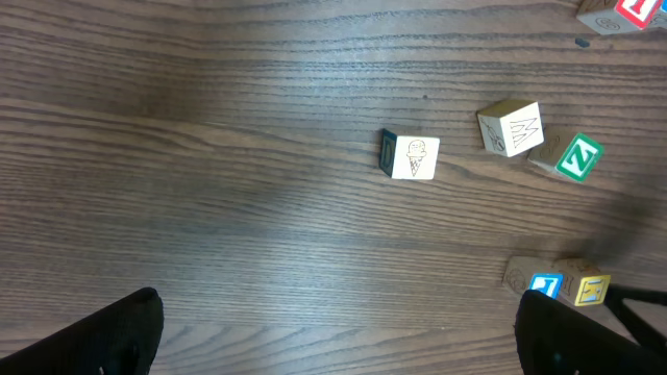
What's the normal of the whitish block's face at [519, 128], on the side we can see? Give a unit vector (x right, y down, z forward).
x=0.16, y=0.31, z=-0.94
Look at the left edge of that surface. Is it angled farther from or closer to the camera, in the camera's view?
closer to the camera
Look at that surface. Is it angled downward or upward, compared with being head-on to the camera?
downward
